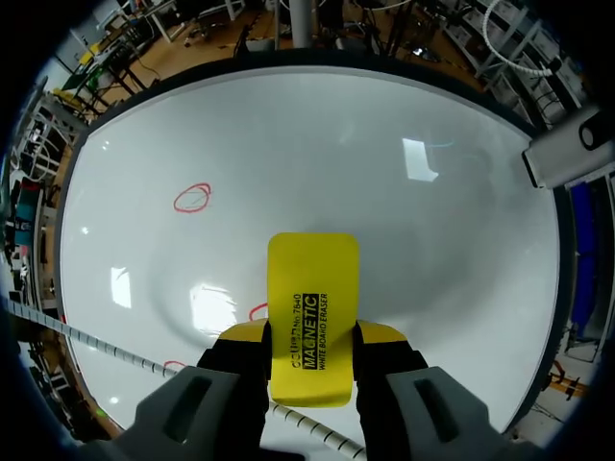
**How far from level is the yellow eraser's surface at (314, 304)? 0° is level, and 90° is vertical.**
5 degrees.

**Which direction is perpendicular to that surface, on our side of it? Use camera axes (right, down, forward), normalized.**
(-0.02, -0.23, -0.97)

